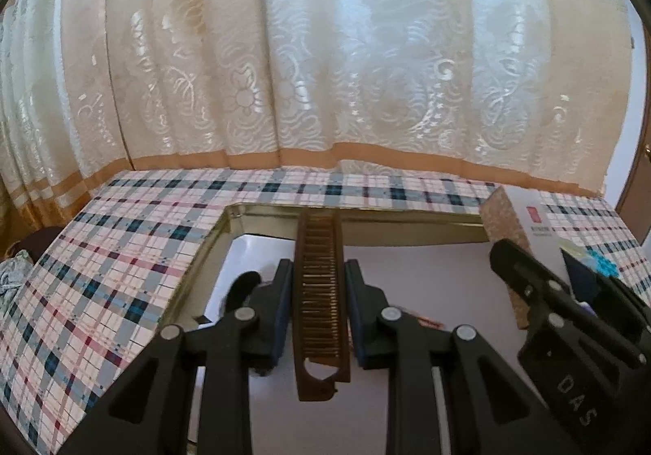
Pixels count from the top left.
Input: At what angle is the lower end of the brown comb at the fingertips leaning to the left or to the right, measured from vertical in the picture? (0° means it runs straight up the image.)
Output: Right by 3 deg
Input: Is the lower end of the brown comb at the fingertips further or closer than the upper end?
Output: Closer
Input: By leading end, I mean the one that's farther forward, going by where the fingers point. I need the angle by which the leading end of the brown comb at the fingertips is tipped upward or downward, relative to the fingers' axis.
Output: Up by 35 deg
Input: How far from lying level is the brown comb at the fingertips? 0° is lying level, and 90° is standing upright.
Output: 13 deg
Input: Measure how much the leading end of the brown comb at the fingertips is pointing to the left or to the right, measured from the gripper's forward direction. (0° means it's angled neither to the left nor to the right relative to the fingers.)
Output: Left by 3 deg
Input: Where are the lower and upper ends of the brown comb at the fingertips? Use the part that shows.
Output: (324,400) and (315,211)
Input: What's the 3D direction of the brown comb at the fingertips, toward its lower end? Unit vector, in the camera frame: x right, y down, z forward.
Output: [0.06, 0.82, -0.57]
